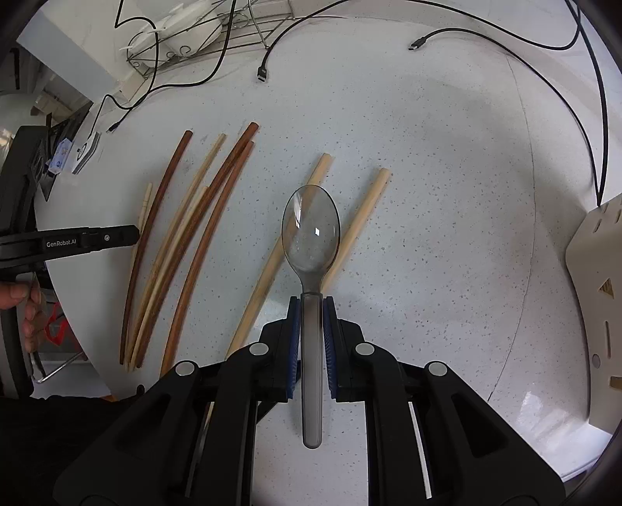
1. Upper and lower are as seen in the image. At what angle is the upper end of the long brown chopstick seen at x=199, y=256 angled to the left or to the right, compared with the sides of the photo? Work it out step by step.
Ends: upper x=252, y=141; lower x=165, y=377
Result: To the right by 20 degrees
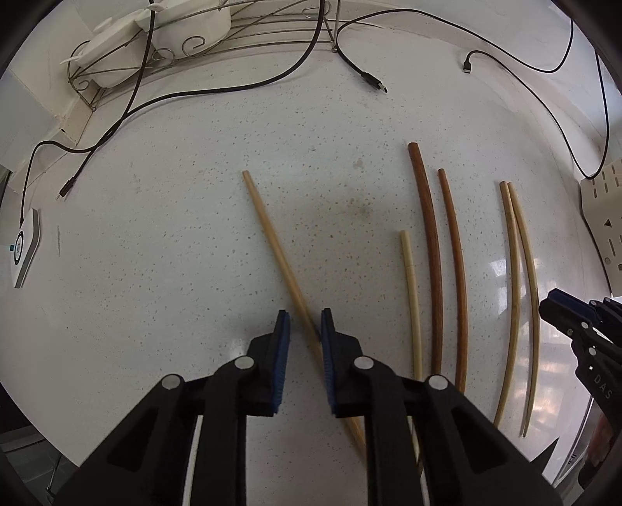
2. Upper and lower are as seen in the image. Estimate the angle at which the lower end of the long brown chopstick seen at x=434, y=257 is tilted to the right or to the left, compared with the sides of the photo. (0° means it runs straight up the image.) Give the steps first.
Ends: lower x=435, y=373; upper x=412, y=142
Result: To the right by 6 degrees
